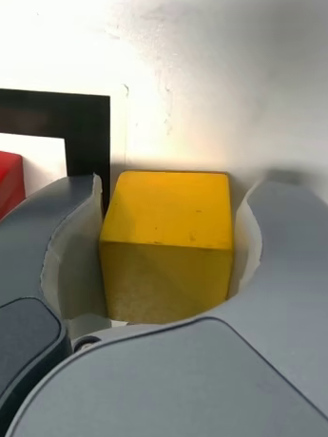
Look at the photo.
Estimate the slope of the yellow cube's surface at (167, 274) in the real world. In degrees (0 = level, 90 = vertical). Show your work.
Normal (right, down, forward): (-0.11, 0.54, -0.83)
Up: (-0.09, 0.62, -0.78)
Result: 5 degrees
